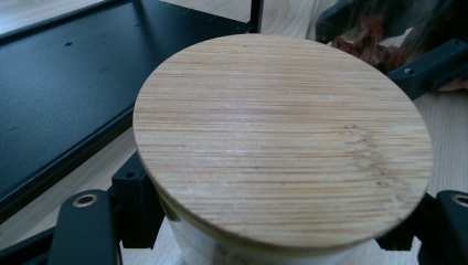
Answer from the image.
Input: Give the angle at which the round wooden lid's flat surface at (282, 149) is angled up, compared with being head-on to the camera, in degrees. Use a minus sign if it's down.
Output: 41
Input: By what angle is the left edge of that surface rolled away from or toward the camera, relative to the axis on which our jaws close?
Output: 1° toward the camera
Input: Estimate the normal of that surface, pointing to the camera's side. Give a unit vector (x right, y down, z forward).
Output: (0.01, -0.70, -0.72)
